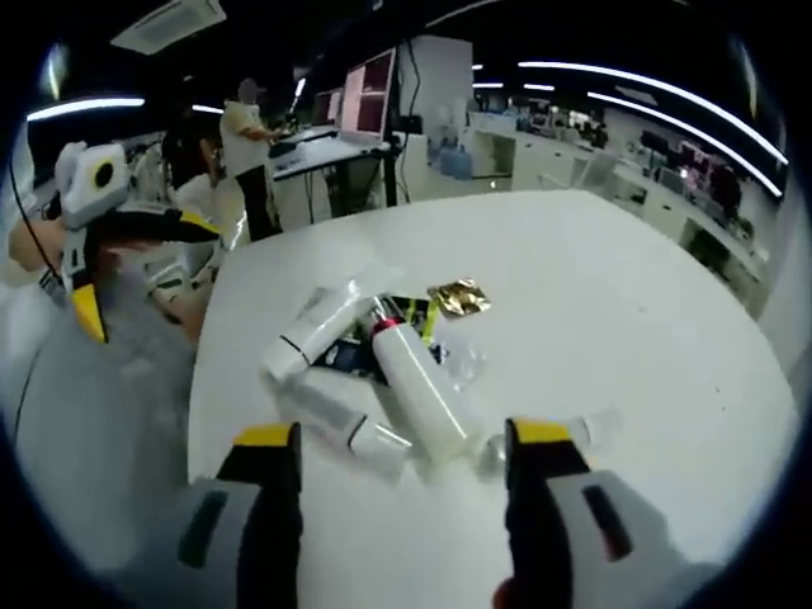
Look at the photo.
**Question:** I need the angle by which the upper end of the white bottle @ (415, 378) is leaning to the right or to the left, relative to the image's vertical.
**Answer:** left by 29 degrees

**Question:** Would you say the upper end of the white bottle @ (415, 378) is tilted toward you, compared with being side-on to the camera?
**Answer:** nope

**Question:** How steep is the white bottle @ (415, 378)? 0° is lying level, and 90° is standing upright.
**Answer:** 5 degrees

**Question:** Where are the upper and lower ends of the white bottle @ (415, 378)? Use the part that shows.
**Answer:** (372, 299) and (460, 455)

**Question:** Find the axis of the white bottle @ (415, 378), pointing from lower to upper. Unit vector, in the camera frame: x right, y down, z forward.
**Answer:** x=-0.42, y=-0.65, z=0.63

